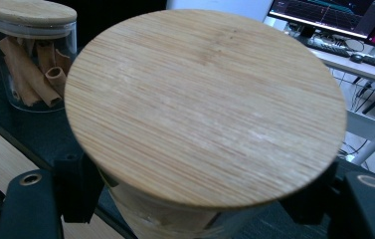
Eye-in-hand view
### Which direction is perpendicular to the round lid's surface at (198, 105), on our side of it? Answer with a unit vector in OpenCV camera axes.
[0.10, -0.57, -0.82]

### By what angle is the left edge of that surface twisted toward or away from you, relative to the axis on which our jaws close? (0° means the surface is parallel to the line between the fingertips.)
0°

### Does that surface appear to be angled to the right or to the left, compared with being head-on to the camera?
to the right

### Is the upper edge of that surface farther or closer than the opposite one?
farther

